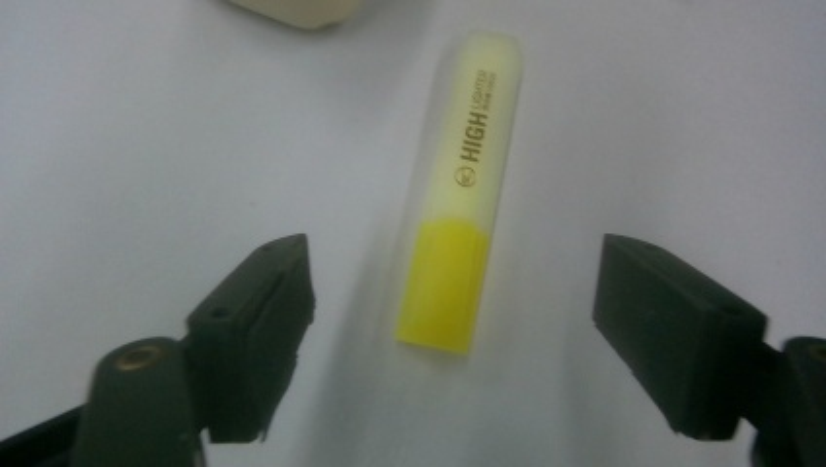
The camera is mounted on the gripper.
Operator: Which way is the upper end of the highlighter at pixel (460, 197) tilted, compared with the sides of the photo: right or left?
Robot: right
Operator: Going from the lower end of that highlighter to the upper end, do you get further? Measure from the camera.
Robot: yes
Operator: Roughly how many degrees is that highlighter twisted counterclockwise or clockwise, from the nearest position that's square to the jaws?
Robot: clockwise by 14 degrees
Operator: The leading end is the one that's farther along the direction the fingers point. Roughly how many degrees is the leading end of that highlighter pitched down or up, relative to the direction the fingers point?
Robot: up by 54 degrees
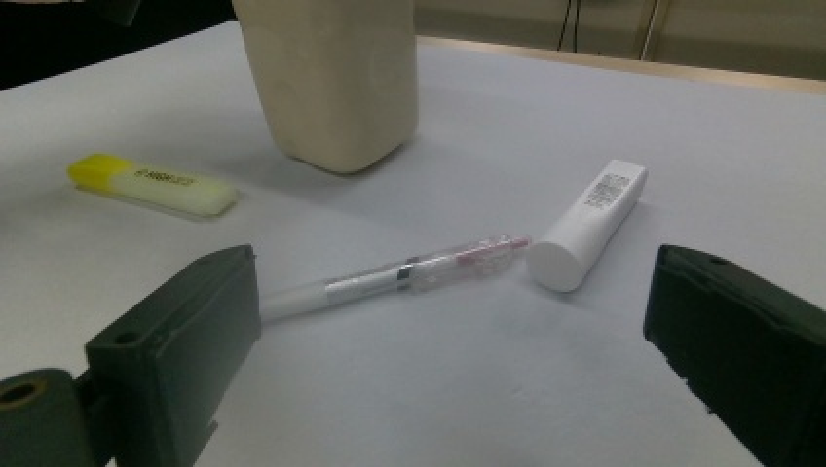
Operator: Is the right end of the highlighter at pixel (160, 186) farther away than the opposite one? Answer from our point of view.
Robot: no
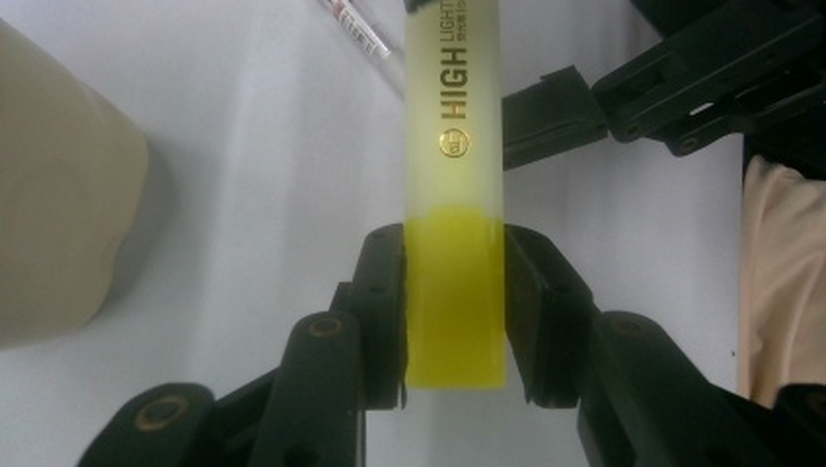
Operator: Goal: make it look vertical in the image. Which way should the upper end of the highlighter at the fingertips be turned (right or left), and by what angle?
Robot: turn it right by 3 degrees
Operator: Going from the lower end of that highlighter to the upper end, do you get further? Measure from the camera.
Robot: yes
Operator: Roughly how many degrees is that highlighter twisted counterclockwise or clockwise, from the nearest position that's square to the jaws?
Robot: counterclockwise by 2 degrees
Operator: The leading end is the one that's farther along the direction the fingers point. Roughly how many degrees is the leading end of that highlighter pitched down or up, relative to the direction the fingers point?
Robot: up by 66 degrees
